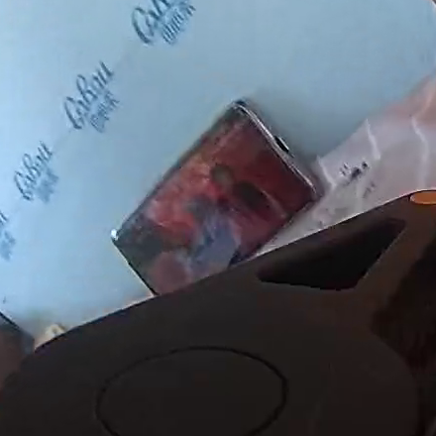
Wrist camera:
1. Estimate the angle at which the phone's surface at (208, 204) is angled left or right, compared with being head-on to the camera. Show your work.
Normal (right, down, forward): x=-0.49, y=0.33, z=-0.80
Result: 32 degrees left
